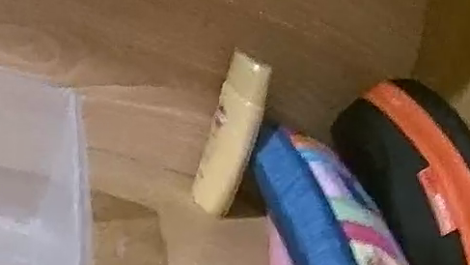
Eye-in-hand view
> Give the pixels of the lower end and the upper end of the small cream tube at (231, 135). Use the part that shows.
(204, 213) and (252, 56)
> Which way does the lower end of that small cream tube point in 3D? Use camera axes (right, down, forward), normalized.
(-0.35, 0.89, 0.30)
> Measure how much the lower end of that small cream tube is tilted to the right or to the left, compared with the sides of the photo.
To the left by 17°
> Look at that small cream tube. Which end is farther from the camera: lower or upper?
The lower end
